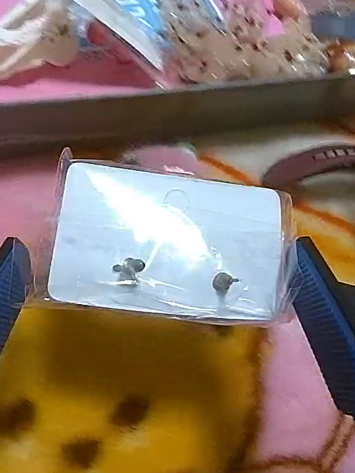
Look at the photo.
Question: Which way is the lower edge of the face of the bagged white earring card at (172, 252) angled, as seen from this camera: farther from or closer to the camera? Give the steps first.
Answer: Normal (right, down, forward): [0.14, -0.29, -0.95]
Result: closer to the camera

